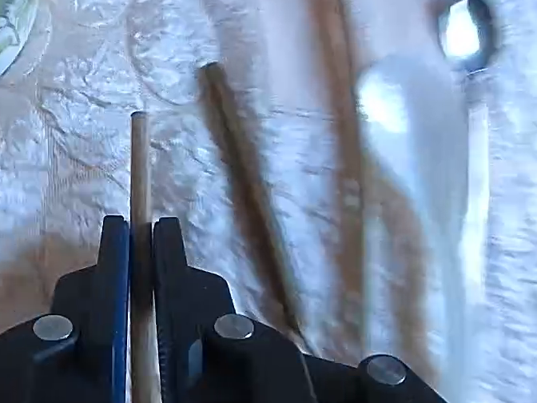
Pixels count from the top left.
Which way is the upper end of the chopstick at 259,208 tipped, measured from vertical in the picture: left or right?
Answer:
left
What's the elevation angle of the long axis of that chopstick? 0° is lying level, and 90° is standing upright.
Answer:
1°
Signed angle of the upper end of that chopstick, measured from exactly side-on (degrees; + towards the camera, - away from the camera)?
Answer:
-5
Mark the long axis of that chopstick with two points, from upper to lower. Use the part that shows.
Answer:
207,64 and 305,354
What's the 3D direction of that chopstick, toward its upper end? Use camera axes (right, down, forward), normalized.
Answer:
[-0.33, -0.94, 0.09]
